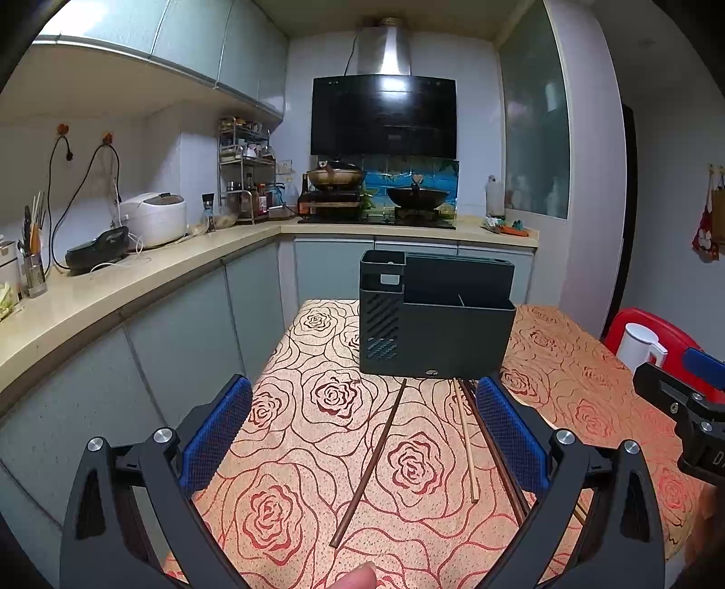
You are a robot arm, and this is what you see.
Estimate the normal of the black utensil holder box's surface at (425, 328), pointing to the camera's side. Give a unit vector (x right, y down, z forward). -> x=-0.16, y=0.35, z=-0.92
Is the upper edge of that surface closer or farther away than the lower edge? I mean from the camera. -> closer
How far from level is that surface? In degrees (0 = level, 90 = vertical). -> 90°
